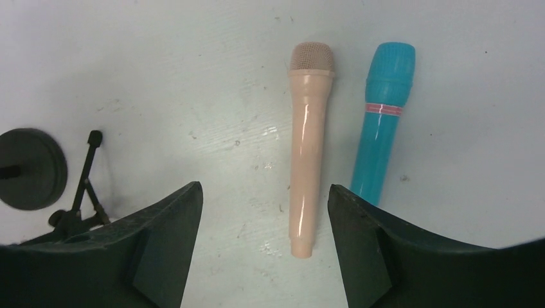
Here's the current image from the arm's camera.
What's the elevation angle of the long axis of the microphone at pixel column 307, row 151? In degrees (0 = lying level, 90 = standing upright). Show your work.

Ends: lower column 301, row 258; upper column 312, row 42
Axis, upper to lower (right, down, forward): (-0.03, 0.98, 0.18)
Up: (-0.14, 0.09, -0.99)
Result: 5°

